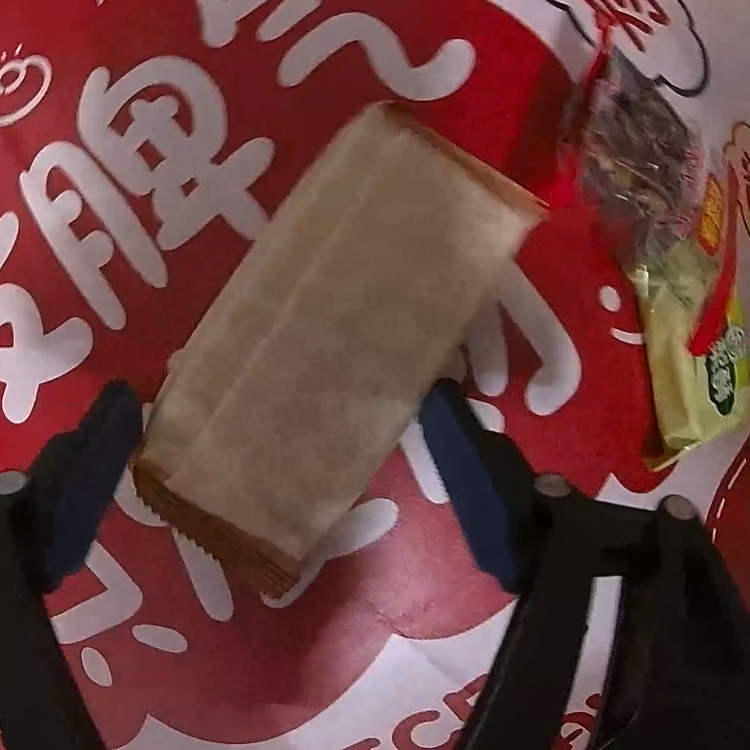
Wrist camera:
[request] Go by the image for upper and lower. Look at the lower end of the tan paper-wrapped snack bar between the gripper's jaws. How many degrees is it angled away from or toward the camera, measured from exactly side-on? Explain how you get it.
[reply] Ends: lower (184, 542); upper (455, 142)
Axis, upper to lower (right, down, forward): [-0.56, 0.83, 0.03]
Result: 3° away
